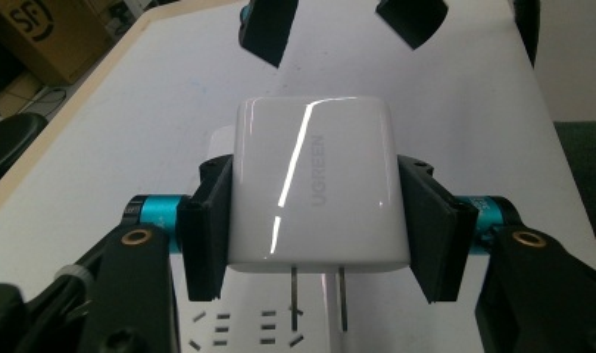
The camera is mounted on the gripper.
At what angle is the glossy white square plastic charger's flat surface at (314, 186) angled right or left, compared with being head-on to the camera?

1 deg left

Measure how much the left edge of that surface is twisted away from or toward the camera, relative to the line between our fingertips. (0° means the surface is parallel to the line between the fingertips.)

6 deg away from the camera

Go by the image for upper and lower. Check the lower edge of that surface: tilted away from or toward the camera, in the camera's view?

toward the camera

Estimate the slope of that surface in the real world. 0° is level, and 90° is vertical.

21 deg

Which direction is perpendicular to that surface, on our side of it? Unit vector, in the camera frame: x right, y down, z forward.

(-0.07, -0.33, -0.94)

